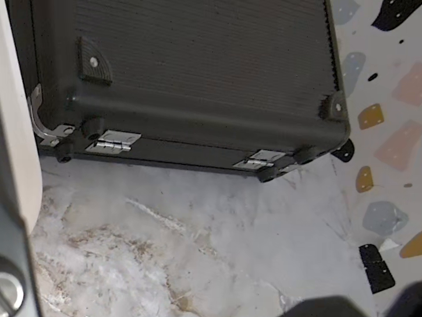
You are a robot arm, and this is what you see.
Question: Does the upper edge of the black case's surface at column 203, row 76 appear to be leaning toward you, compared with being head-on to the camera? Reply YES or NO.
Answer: NO

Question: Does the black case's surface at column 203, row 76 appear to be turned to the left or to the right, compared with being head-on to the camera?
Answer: right

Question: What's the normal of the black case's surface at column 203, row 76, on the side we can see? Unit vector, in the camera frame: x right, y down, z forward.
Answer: [0.78, -0.35, -0.53]

